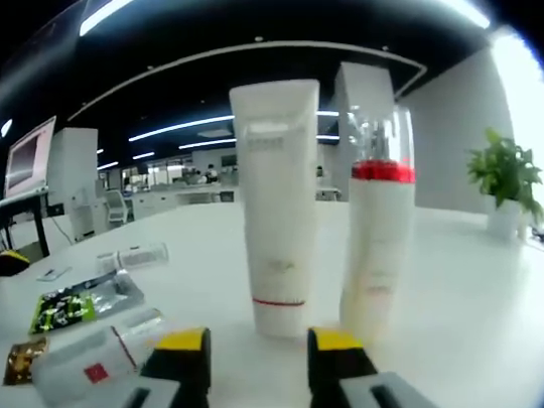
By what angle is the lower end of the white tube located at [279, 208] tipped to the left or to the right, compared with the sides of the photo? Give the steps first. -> Ends: lower [281, 339]; upper [270, 79]
Result: To the right by 2°.
